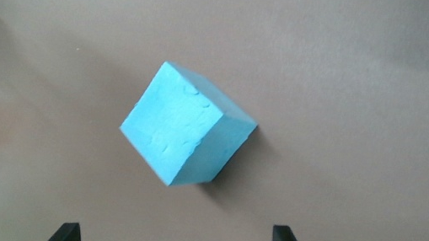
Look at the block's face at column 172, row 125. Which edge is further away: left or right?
The left edge.

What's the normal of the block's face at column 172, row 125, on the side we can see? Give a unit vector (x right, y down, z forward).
x=-0.48, y=-0.08, z=-0.87

